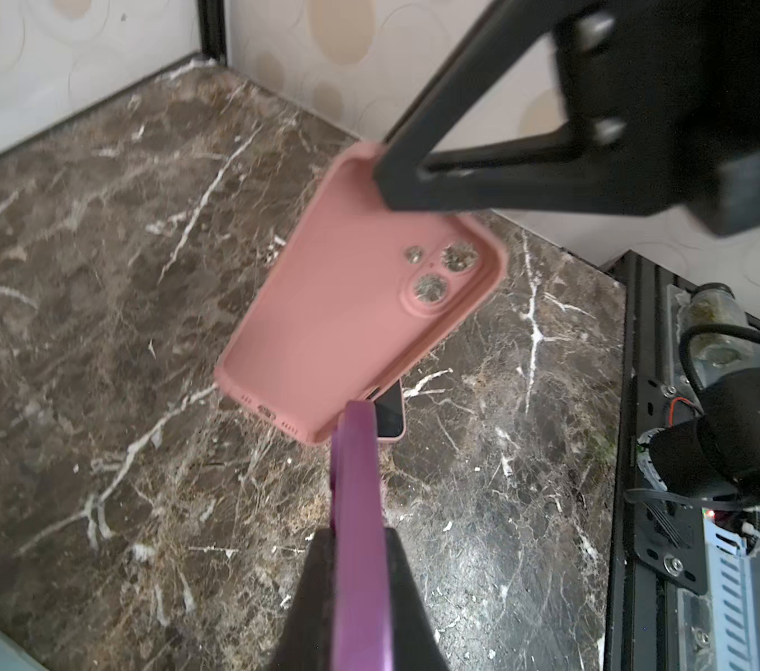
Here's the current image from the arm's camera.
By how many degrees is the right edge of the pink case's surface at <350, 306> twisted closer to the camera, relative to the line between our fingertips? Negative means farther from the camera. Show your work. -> Normal (right, down, forward): [-0.05, 0.64, -0.77]
Line between the fingertips: [1.00, 0.00, 0.08]
Result: 7
